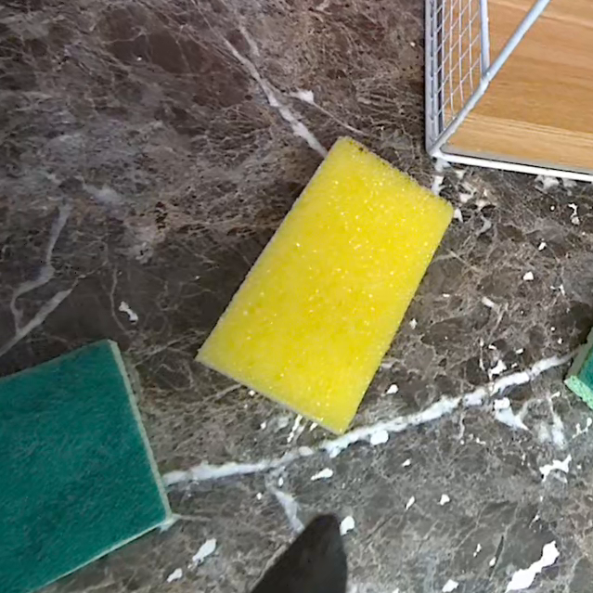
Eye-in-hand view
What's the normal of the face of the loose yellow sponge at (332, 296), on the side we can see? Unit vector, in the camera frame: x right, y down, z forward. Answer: [0.15, -0.20, -0.97]
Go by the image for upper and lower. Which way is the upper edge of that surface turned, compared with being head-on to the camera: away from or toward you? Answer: Away.
